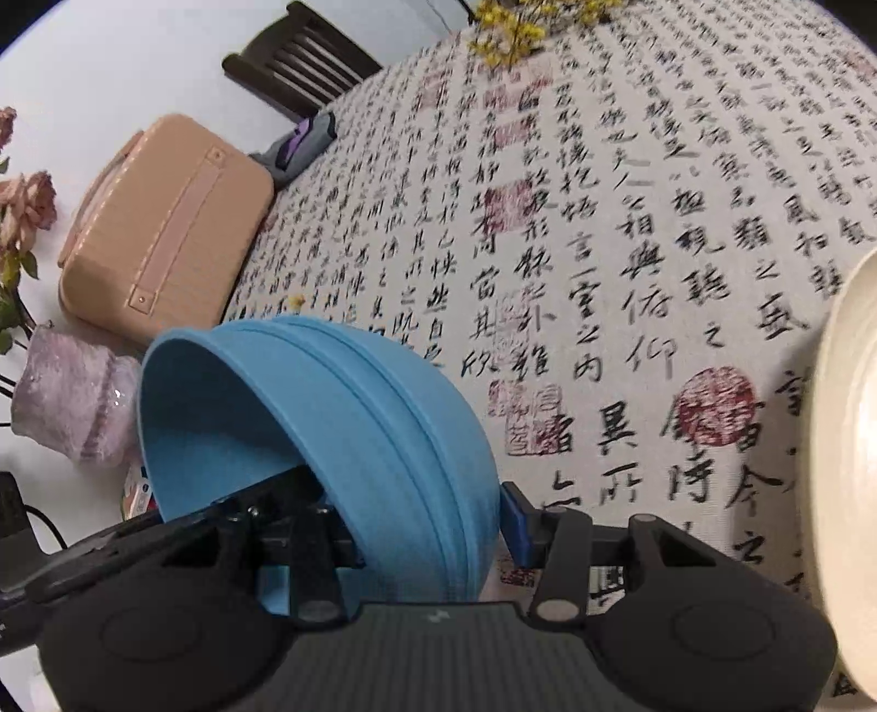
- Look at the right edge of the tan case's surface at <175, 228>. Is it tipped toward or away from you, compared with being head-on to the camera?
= Away.
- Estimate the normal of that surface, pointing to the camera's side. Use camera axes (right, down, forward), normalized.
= [0.81, -0.06, -0.58]
